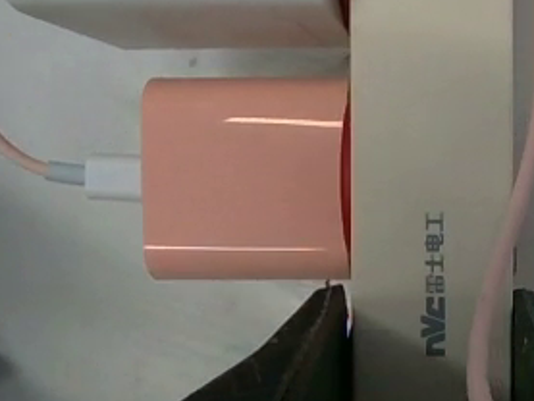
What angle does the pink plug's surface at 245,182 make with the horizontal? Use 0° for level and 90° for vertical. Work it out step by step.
Normal (right, down, forward): [-0.27, 0.01, -0.96]
Up: [-0.51, 0.02, -0.86]
Result: 15°
